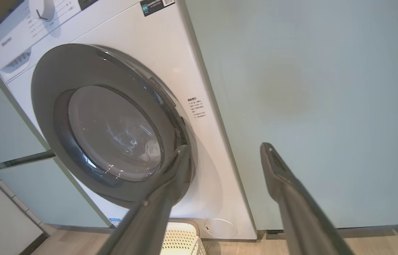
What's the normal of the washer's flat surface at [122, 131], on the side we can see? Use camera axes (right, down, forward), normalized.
x=-0.37, y=0.48, z=-0.79

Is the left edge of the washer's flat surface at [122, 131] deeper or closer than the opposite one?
deeper

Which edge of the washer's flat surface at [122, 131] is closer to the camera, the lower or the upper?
the upper edge

